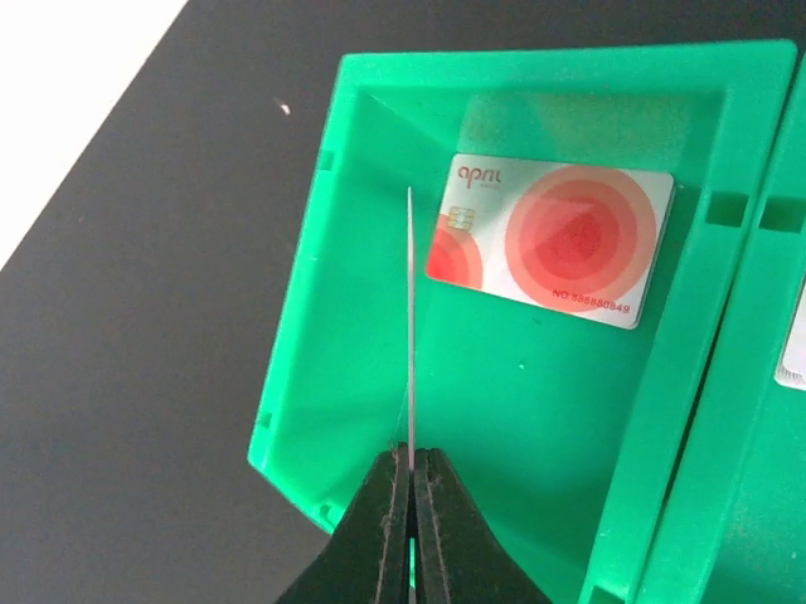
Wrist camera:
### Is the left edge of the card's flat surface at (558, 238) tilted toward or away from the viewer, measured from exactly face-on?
Away.

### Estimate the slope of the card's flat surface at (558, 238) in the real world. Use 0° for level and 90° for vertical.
3 degrees.

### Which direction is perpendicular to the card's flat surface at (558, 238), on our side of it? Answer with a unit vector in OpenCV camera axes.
(-0.50, -0.04, -0.87)

